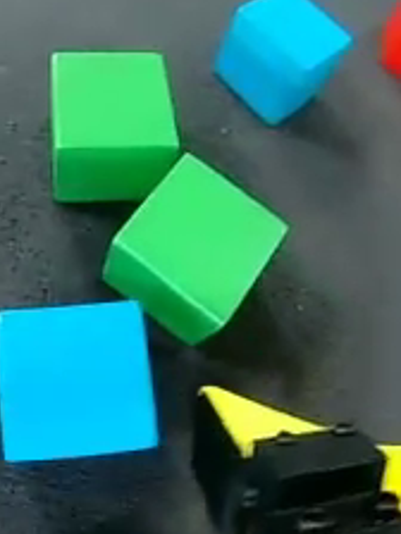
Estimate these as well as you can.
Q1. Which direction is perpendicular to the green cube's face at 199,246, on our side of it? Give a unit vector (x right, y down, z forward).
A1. (0.27, -0.30, -0.92)

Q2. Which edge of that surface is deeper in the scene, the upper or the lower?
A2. the upper edge

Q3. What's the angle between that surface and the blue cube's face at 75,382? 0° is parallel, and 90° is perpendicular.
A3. 2 degrees

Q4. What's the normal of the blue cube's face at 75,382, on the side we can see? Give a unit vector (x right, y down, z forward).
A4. (0.23, -0.30, -0.93)

